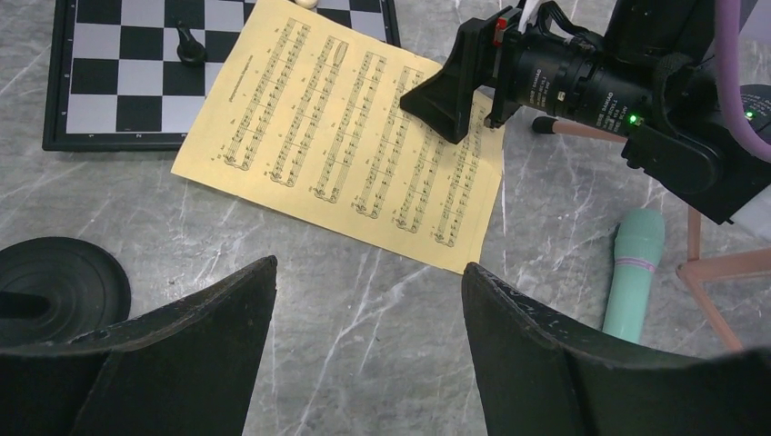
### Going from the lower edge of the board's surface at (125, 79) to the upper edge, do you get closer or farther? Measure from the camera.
Farther.

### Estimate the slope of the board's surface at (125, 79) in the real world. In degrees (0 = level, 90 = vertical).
4 deg.

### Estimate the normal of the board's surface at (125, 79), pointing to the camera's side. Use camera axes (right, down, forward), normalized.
(0.23, -0.26, -0.94)

